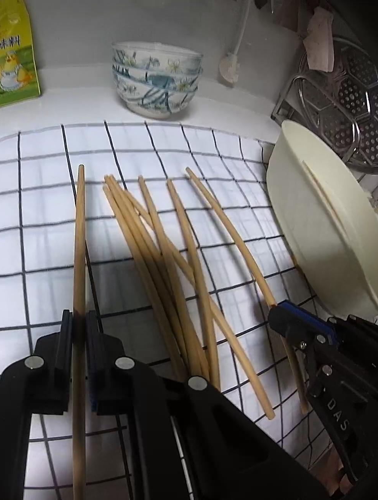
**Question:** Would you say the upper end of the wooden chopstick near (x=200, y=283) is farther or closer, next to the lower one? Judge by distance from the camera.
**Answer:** Farther

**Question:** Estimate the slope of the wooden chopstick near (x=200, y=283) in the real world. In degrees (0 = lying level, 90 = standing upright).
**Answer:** 0°

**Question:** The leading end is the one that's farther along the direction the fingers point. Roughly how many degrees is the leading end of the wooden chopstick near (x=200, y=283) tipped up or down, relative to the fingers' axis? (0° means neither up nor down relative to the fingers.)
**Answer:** 48° up

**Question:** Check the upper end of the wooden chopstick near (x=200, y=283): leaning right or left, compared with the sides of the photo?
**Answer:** Left

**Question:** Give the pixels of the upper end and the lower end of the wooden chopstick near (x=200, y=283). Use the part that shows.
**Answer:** (x=169, y=178) and (x=215, y=391)

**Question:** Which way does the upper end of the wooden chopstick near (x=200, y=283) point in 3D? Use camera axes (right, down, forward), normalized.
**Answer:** (-0.24, -0.88, 0.41)

